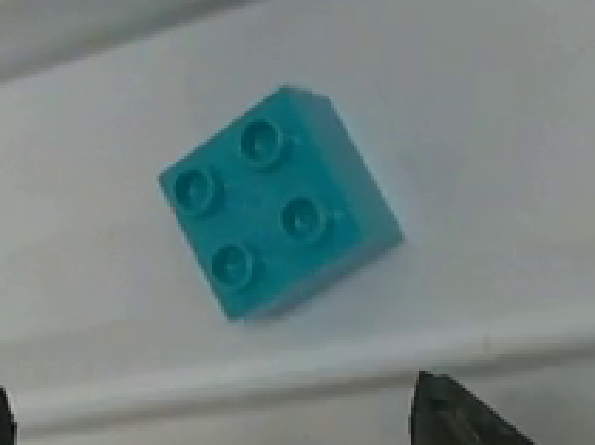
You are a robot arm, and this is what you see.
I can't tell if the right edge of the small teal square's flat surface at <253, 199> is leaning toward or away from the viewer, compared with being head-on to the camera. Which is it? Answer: toward
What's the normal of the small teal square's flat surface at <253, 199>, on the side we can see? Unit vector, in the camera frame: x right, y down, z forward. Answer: [-0.44, -0.01, -0.90]
